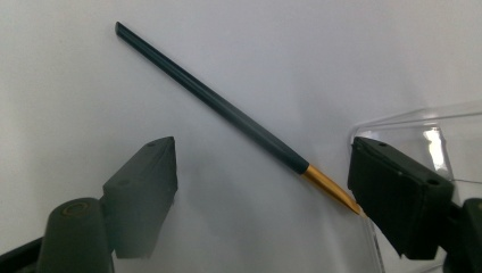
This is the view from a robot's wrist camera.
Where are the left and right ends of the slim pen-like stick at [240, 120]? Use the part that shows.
[115, 26] and [361, 211]
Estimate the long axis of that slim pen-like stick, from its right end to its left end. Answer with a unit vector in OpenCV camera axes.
(-0.80, -0.59, -0.10)
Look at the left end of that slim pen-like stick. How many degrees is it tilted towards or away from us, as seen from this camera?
5 degrees towards us
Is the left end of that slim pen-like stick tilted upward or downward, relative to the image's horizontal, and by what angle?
37 degrees upward
